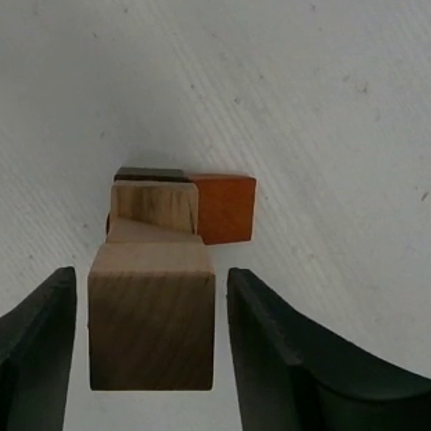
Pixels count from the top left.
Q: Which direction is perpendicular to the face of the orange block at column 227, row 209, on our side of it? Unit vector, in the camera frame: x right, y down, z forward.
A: [0.49, 0.24, -0.84]
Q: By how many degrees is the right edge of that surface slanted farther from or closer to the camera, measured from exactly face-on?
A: Farther by 32 deg
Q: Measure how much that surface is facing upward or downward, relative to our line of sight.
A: Down by 15 deg
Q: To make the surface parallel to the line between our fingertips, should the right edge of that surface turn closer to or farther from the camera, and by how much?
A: Turn it closer to the camera by 24 deg
